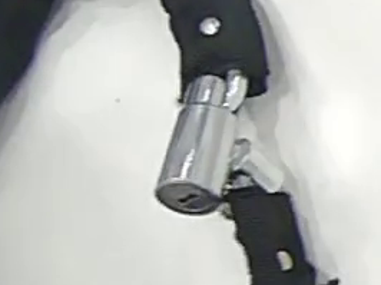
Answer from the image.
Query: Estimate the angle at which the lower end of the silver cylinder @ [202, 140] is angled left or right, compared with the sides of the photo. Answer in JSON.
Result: {"direction": "left", "degrees": 13}
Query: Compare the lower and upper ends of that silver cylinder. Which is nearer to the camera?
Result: lower
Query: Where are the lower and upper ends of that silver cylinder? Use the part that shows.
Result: [185, 213] and [220, 67]
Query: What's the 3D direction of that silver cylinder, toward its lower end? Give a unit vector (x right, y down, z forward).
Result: x=-0.18, y=0.77, z=-0.61
